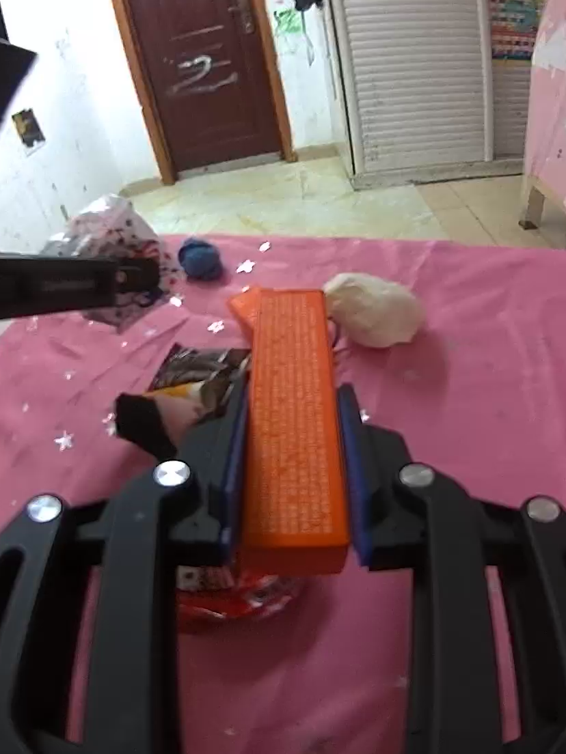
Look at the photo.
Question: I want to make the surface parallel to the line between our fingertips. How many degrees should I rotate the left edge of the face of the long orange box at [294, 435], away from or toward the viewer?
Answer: Turn it 2° toward the viewer.

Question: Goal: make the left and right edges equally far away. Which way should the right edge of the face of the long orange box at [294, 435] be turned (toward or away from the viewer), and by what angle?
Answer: Turn it 2° away from the viewer.

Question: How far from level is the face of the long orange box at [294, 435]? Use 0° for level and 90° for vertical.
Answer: 8°.

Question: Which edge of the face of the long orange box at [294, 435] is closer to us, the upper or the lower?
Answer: The lower edge.

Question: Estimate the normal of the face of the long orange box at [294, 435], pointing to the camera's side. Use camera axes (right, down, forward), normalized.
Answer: (-0.04, -0.66, -0.75)

